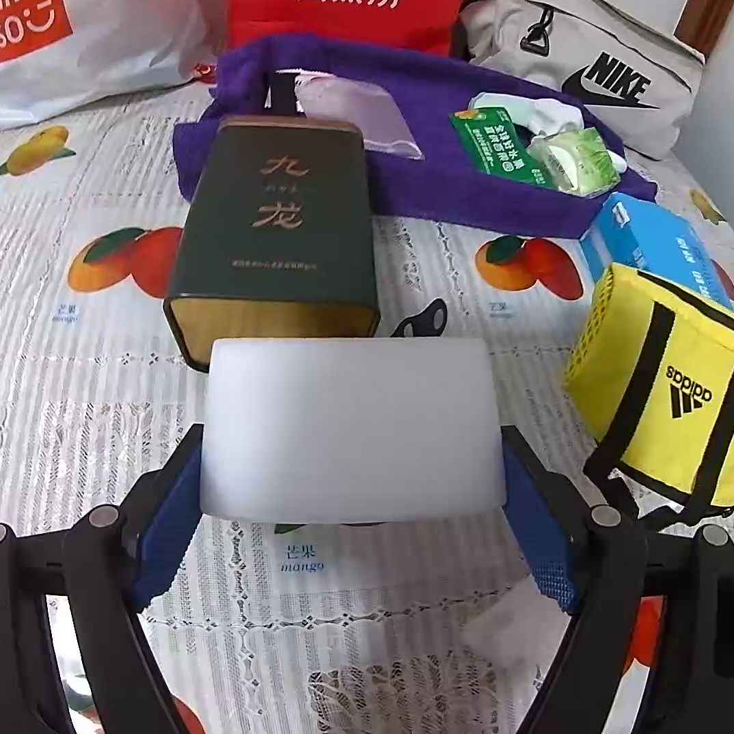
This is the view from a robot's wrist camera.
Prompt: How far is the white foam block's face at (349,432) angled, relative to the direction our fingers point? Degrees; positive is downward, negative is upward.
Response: -44

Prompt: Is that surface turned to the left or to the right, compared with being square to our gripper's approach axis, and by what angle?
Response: Right by 4°.

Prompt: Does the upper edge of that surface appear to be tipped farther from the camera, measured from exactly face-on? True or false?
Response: True.

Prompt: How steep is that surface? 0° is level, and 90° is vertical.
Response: 7°.

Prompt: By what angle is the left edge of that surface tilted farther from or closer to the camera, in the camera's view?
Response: Closer by 3°.

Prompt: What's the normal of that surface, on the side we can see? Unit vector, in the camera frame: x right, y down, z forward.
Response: (0.09, -0.37, -0.92)

